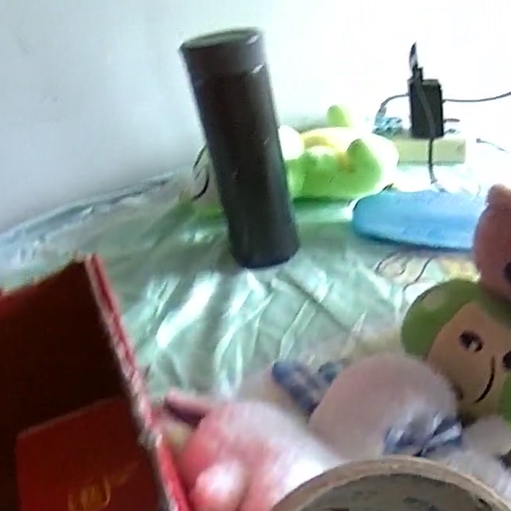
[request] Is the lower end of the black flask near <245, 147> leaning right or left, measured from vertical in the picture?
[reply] Right
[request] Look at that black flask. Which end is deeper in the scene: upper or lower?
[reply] Lower
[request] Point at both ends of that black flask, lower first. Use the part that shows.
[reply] <269, 267> and <220, 30>
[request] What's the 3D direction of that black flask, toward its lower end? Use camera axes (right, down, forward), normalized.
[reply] (0.16, 0.84, 0.52)
